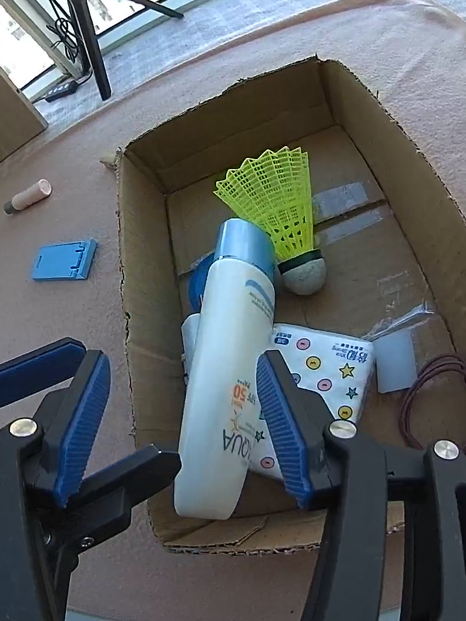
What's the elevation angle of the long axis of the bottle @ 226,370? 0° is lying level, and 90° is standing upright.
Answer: 7 degrees.
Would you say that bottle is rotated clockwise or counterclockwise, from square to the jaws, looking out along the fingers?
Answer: CW.
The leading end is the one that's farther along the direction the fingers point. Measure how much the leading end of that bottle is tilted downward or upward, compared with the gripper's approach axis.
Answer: Up by 45 degrees.
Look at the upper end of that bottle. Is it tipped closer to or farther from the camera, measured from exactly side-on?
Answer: Farther.
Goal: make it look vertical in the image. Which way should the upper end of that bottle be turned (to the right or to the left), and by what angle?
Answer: Turn it left by 9 degrees.
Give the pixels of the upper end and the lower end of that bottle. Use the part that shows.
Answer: 247,219 and 198,518
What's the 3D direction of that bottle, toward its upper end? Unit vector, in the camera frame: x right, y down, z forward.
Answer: [0.13, -0.90, 0.41]
